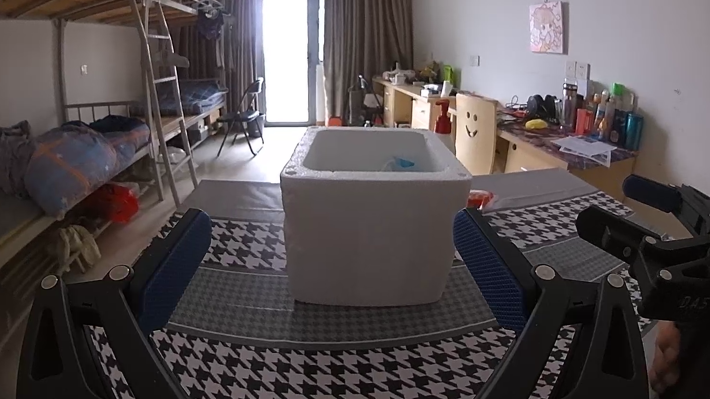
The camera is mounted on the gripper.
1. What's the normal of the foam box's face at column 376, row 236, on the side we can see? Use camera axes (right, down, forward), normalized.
x=0.00, y=0.48, z=-0.88
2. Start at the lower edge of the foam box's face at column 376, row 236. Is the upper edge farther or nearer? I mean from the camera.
nearer
